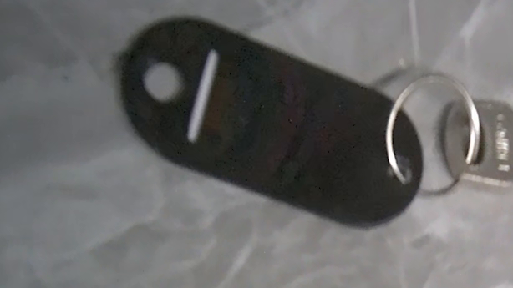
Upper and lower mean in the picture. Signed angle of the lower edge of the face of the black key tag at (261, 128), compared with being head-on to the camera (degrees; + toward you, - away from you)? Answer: 27
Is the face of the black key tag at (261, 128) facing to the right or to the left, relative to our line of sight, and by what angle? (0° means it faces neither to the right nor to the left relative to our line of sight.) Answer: To the left by 3 deg
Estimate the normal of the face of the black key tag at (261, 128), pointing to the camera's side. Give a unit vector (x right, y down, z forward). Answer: [-0.05, -0.44, -0.90]
